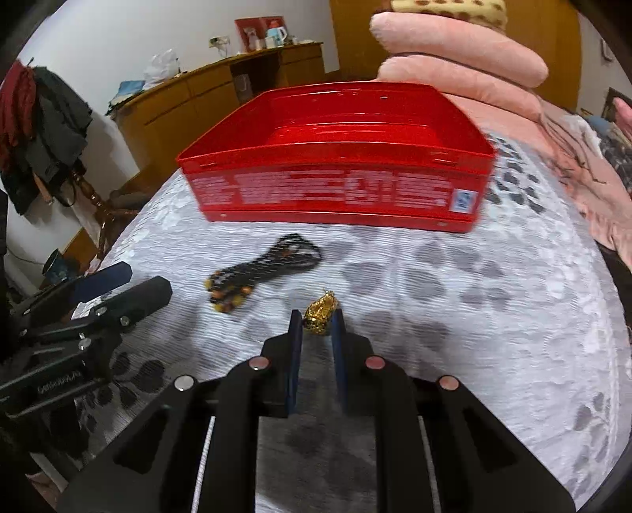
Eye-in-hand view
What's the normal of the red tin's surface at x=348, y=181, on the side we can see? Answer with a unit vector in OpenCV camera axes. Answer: x=-0.20, y=0.76, z=-0.62
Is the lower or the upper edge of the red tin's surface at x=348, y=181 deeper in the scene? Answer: The lower edge
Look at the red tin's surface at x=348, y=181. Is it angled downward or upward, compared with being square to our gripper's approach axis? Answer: Downward
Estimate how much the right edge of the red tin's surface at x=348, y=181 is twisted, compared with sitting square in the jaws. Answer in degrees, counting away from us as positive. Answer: -11
